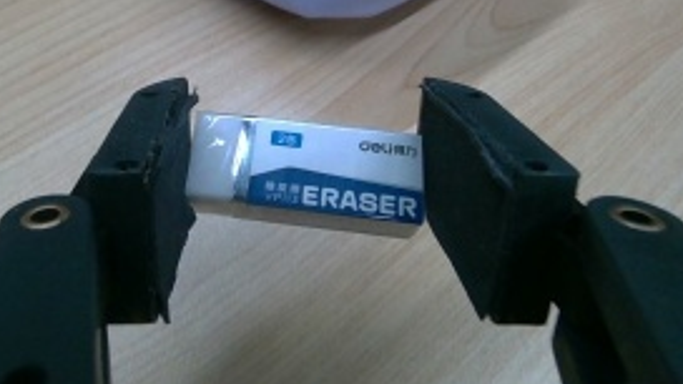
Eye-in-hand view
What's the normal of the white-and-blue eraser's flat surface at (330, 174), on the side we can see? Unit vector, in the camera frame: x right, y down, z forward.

[0.17, -0.25, -0.95]

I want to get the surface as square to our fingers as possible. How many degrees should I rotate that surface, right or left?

turn it 1° left

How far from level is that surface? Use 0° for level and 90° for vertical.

13°

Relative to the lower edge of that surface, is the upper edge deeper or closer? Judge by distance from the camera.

deeper

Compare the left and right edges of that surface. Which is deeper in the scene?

the right edge

